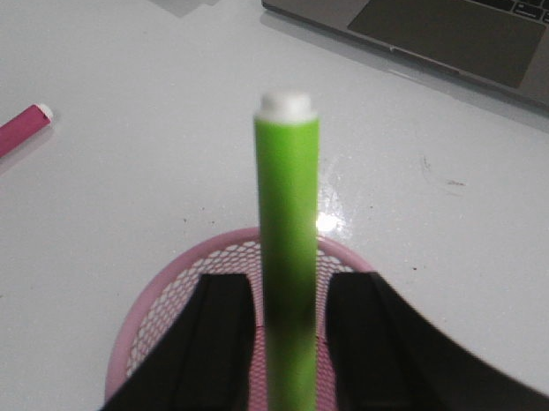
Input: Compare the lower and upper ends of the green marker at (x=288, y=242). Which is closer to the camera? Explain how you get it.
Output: Ends: lower (x=292, y=410); upper (x=285, y=91)
Axis, upper to lower (right, down, forward): x=0.03, y=0.88, z=0.48
Result: upper
